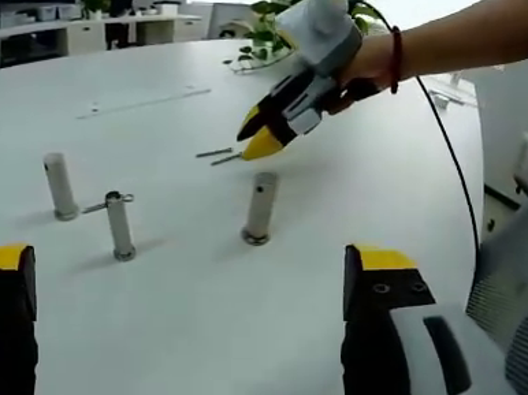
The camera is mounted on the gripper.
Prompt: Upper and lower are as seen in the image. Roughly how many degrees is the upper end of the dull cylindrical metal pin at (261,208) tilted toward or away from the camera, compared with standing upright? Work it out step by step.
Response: Ends: upper (267,172); lower (253,244)
Axis, lower to upper (right, down, forward): [0.13, -0.79, -0.59]
Up: [0.16, -0.78, -0.60]
Result: away by 1°

